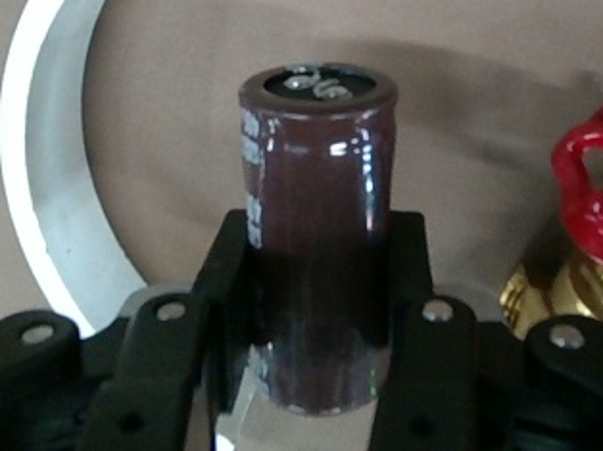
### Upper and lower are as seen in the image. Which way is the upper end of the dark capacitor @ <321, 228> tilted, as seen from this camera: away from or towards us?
towards us

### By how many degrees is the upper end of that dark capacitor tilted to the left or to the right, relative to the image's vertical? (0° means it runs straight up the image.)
2 degrees to the right

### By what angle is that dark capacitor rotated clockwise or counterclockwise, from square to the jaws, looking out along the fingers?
4 degrees clockwise

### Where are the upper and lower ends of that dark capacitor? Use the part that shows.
<326, 64> and <314, 413>

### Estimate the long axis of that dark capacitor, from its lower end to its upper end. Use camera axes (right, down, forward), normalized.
x=0.02, y=-0.90, z=-0.44

